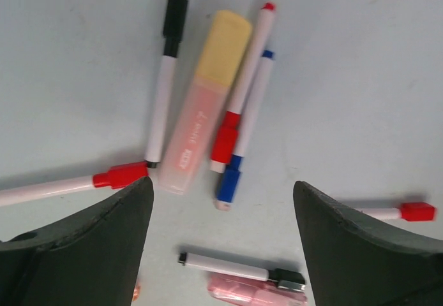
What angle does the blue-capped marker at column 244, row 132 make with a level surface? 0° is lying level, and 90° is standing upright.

5 degrees

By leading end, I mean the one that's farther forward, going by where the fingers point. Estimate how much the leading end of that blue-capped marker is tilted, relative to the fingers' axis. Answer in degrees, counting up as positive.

46

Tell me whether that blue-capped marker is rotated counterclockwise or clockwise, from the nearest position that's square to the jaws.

Clockwise

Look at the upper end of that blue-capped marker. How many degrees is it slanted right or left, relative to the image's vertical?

17 degrees right

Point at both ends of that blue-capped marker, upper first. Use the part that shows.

column 270, row 50 and column 221, row 210

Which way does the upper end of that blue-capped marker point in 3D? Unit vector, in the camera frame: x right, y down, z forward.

x=0.29, y=-0.95, z=-0.10

